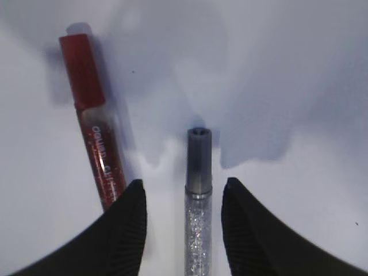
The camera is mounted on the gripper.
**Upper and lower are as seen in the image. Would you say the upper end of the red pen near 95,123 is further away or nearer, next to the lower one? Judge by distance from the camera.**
nearer

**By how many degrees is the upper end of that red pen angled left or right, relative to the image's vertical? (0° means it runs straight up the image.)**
left by 15°

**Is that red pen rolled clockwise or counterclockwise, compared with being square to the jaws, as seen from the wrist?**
counterclockwise

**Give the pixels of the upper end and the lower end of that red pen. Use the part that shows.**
71,35 and 117,206

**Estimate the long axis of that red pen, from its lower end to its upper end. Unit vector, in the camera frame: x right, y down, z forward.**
(-0.18, -0.94, -0.28)

